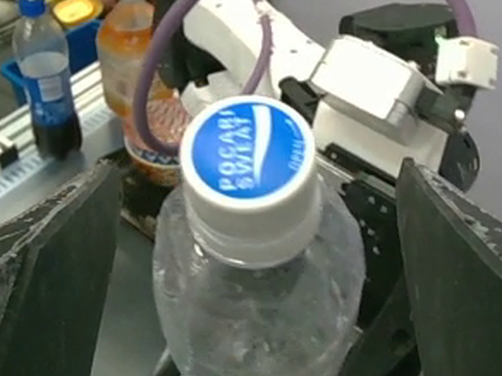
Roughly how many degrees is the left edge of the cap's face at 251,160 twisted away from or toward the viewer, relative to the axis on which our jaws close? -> 2° away.
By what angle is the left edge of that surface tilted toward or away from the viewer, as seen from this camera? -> 3° away.
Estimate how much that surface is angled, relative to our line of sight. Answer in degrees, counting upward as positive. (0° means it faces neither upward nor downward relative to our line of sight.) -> 24
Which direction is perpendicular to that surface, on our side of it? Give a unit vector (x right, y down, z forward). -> (-0.05, -0.37, -0.93)
